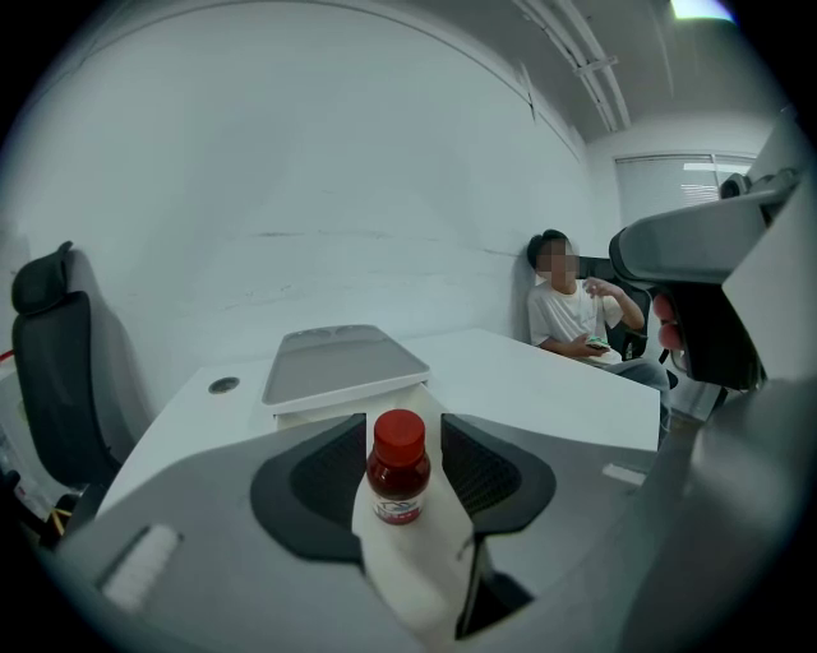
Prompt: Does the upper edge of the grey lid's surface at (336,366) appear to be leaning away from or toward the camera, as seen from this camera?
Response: Away from the camera.

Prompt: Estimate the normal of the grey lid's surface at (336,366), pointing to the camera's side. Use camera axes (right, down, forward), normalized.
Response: x=0.01, y=-0.97, z=-0.26

